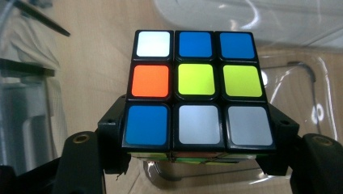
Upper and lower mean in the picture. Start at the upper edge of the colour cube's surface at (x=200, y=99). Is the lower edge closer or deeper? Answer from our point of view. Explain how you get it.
Normal (right, down, forward): [-0.01, -0.39, -0.92]
Result: closer
